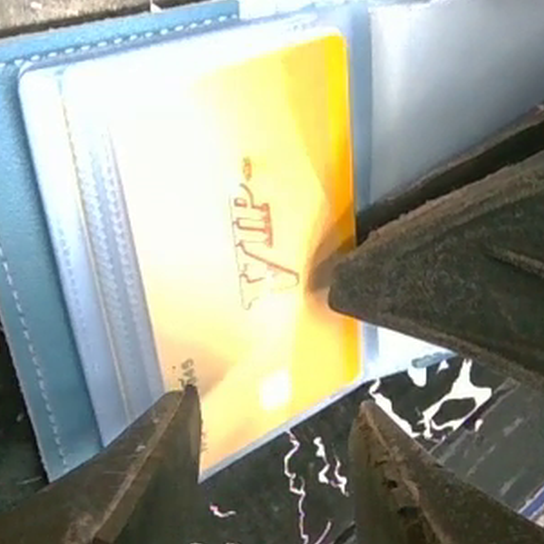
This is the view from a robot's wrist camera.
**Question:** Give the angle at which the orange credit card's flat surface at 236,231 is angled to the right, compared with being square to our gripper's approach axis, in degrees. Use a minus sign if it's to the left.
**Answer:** 33

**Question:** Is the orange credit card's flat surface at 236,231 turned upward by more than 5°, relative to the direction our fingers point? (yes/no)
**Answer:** Yes

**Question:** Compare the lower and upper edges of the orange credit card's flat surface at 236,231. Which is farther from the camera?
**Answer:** The lower edge

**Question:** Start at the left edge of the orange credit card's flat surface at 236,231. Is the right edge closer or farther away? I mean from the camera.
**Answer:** Farther away

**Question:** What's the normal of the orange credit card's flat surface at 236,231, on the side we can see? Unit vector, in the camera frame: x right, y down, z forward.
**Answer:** [0.50, 0.33, -0.80]

